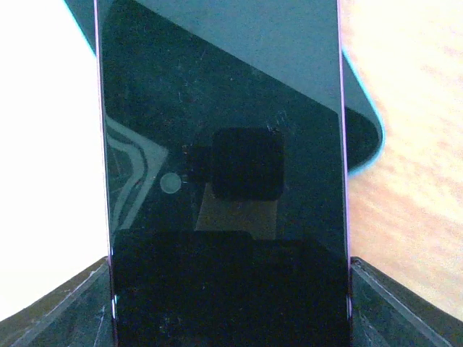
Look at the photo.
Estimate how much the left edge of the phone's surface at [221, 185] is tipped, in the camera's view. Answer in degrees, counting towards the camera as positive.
-2

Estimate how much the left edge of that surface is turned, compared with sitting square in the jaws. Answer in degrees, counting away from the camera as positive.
0

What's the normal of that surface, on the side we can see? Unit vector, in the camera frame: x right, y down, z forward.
x=0.00, y=-0.03, z=-1.00

